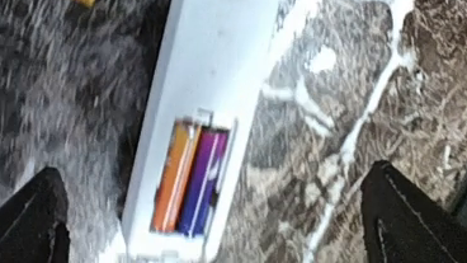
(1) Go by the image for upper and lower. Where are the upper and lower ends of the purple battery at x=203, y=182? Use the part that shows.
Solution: x=216, y=129 and x=188, y=236
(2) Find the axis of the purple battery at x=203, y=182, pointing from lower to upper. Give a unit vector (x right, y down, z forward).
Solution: (0.23, -0.94, -0.24)
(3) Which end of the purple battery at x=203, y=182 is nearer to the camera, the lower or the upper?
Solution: Upper.
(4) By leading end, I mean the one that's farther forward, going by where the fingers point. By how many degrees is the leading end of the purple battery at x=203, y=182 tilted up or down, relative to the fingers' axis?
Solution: Up by 59 degrees.
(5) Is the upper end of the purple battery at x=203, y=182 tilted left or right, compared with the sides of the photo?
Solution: Right.
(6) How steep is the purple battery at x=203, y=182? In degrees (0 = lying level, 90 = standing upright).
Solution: 2 degrees.
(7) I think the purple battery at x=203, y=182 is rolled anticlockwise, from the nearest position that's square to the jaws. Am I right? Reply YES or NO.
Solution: NO
